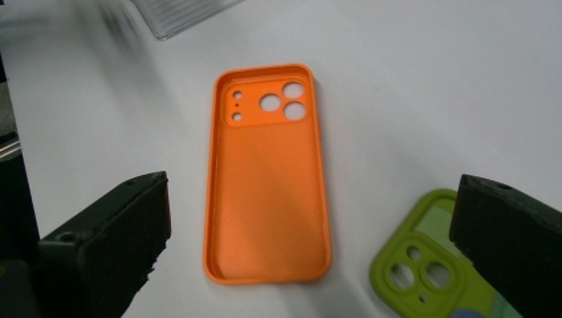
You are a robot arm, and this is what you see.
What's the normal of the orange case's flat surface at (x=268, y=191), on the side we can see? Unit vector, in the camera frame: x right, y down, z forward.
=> x=-0.13, y=-0.42, z=-0.90
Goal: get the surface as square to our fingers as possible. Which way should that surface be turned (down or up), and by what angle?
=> Turn it 42° down.
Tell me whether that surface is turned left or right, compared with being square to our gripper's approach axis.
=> Left.
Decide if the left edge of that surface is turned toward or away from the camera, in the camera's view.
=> Away from the camera.
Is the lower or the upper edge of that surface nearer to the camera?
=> The lower edge.
